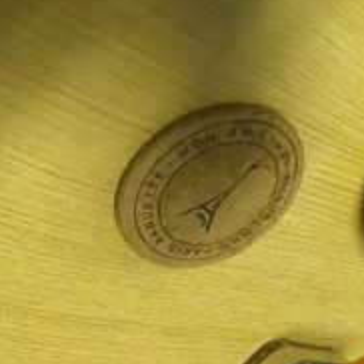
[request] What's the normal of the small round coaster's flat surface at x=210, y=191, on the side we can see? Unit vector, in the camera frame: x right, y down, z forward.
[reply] [0.46, 0.56, -0.69]
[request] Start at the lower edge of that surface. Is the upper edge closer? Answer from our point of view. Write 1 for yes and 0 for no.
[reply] 1
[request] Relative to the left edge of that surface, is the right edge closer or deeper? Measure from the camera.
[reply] Deeper.
